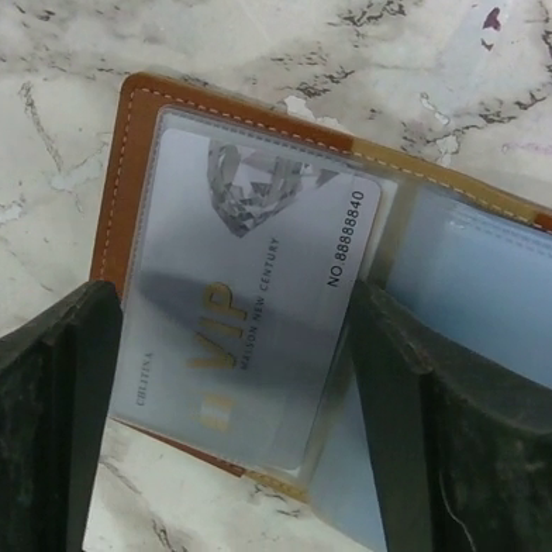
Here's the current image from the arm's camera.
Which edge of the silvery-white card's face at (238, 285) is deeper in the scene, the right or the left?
Left
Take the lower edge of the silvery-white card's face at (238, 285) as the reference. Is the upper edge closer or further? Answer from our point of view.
Closer
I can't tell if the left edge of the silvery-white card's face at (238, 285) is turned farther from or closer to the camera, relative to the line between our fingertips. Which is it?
Farther
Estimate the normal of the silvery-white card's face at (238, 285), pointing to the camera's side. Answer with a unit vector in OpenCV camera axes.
x=-0.20, y=0.38, z=-0.90
